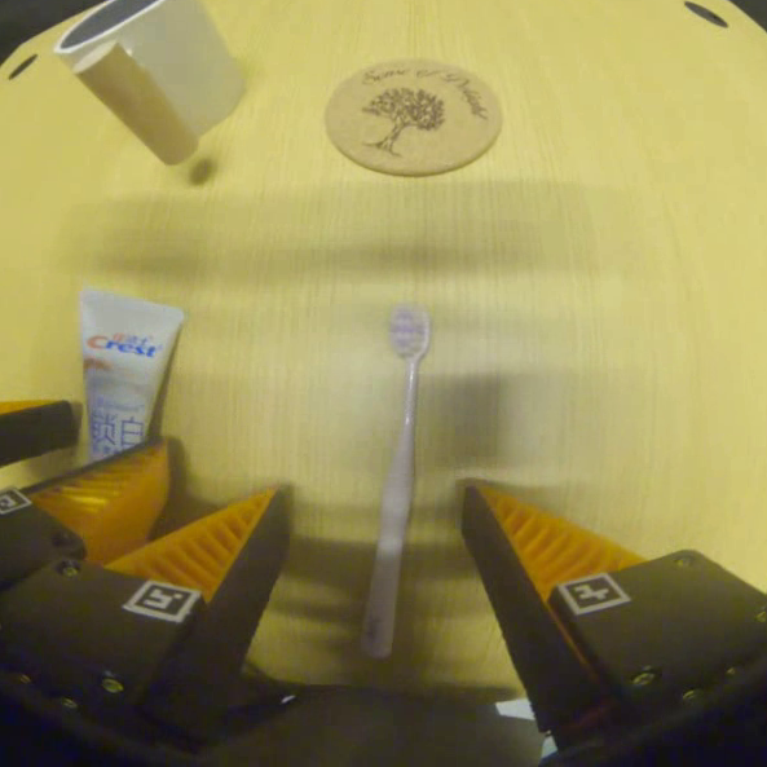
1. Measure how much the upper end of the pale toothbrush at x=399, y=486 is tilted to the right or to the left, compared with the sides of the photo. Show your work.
Ends: upper x=418, y=307; lower x=373, y=658
Result: Right by 7 degrees
